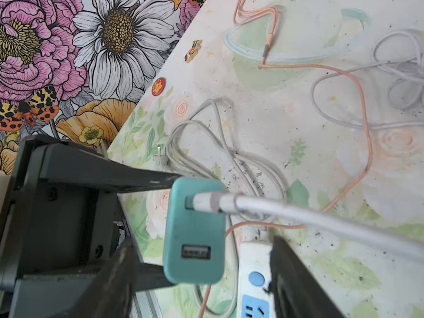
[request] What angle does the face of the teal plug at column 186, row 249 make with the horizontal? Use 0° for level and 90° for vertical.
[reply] 53 degrees
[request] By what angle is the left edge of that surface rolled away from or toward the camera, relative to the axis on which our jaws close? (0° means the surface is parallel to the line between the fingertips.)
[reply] toward by 10 degrees
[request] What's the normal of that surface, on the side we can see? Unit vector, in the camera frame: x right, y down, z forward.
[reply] (0.22, -0.06, -0.97)
